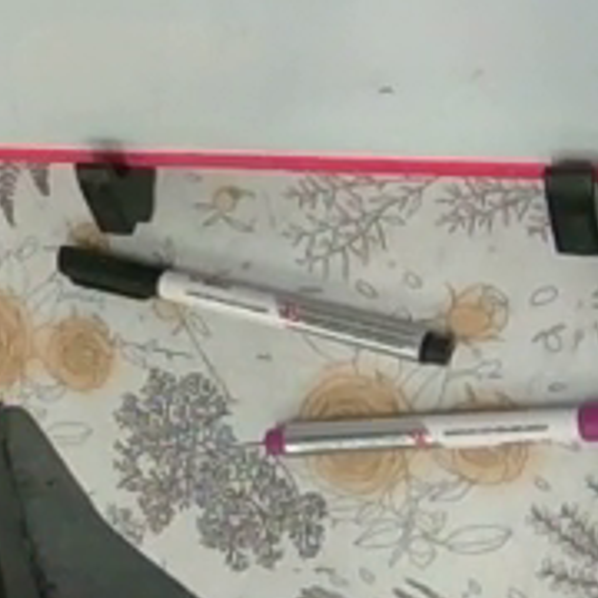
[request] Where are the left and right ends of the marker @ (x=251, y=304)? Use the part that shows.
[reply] (x=59, y=261) and (x=454, y=349)
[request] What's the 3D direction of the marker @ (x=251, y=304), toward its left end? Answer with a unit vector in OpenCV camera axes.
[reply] [-0.91, -0.20, 0.35]
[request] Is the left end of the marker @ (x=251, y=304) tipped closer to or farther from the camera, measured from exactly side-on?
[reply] farther from the camera
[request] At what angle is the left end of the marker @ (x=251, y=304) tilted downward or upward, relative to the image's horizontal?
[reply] upward by 13°
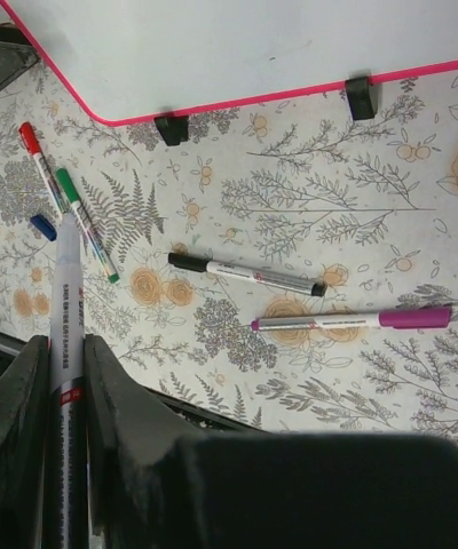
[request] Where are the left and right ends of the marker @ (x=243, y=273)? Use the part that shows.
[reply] (x=167, y=258) and (x=325, y=290)
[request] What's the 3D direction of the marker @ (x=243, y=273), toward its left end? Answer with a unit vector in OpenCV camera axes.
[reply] [-0.88, -0.19, 0.43]
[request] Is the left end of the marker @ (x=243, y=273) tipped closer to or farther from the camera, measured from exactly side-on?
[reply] farther from the camera
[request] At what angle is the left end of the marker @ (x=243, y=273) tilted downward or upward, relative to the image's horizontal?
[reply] upward by 11°
